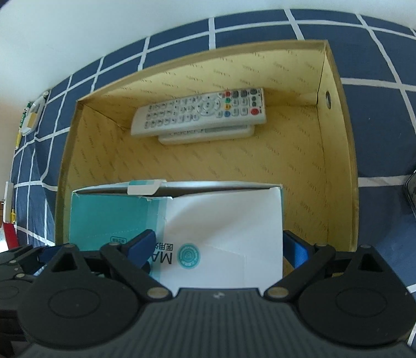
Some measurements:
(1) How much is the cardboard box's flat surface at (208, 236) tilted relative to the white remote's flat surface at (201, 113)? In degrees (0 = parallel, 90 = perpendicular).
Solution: 5°.
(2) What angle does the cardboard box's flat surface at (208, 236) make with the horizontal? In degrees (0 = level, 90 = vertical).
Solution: 5°.
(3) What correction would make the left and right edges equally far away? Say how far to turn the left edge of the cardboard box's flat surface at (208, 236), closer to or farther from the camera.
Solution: Turn it closer to the camera by 19°.
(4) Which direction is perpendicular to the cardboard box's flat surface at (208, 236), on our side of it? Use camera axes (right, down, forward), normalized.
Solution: x=-0.33, y=-0.28, z=-0.90
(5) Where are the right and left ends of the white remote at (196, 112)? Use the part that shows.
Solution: (264, 104) and (129, 126)
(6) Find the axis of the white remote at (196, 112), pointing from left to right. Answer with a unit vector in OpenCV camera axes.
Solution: x=0.95, y=-0.06, z=-0.30
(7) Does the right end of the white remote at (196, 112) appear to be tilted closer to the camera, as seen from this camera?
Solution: Yes.
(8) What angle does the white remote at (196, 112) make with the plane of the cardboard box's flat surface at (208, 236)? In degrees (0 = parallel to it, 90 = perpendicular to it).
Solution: 2°.
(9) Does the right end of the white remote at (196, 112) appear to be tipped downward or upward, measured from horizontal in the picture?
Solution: Upward.
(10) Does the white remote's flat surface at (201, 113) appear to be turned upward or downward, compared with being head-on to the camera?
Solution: Upward.
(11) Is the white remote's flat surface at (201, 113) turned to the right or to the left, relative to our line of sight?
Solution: To the left.
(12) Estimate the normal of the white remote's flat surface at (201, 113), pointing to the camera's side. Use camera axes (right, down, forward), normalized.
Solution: x=-0.30, y=-0.20, z=-0.93
